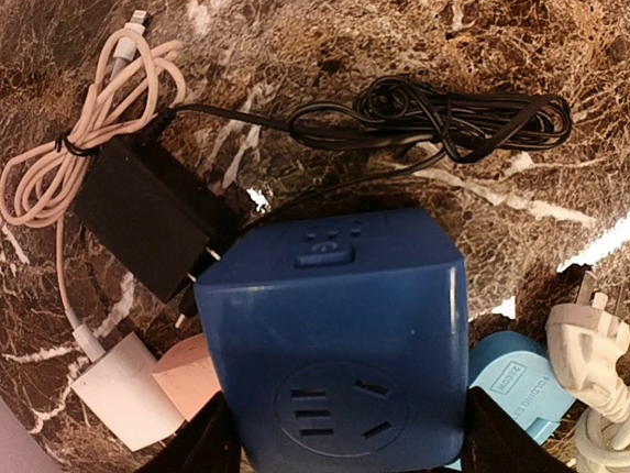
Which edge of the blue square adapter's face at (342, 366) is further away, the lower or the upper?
Lower

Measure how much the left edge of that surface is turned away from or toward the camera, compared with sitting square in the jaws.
1 deg away

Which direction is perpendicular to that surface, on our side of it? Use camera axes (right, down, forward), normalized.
x=-0.11, y=0.21, z=-0.97

